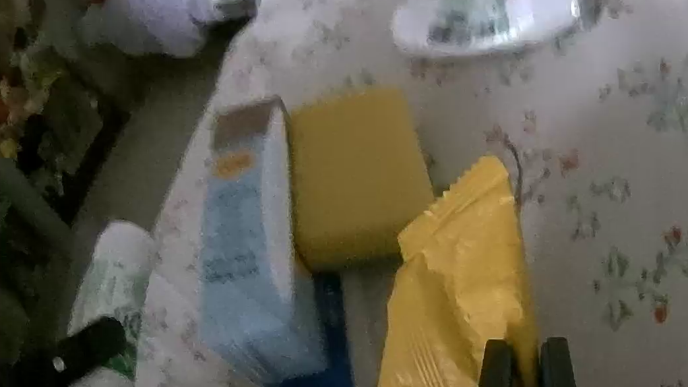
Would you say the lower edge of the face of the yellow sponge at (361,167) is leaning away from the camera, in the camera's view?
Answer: Nope
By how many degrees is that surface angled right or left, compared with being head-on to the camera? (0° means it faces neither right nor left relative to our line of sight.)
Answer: 13° left
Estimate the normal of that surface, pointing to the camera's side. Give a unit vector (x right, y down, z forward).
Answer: (-0.21, -0.61, -0.76)
